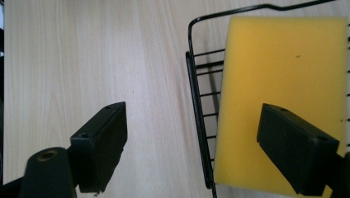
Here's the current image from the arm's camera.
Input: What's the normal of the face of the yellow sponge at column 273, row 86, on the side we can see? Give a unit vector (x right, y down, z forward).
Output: (-0.16, -0.09, -0.98)
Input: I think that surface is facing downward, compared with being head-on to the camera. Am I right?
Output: No.
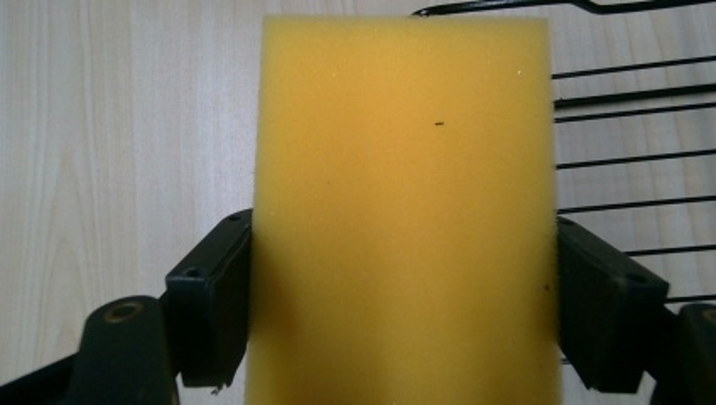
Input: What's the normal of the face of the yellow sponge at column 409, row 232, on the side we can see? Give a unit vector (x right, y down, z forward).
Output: (0.00, -0.08, -1.00)
